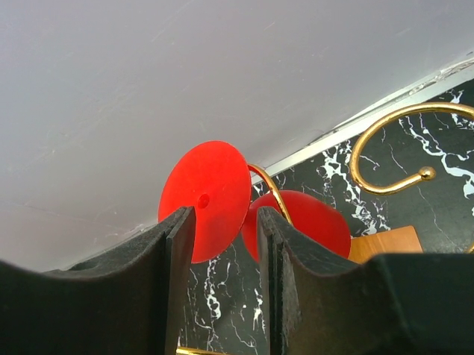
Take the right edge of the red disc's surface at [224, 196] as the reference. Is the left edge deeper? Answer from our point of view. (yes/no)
Yes.
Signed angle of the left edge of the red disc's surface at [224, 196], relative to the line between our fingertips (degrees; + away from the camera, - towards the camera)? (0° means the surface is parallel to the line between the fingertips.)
37
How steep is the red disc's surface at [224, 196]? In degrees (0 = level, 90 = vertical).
6 degrees.
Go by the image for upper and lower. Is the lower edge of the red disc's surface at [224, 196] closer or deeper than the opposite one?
Closer.
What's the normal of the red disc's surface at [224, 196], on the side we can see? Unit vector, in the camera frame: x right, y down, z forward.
[-0.59, -0.29, -0.76]
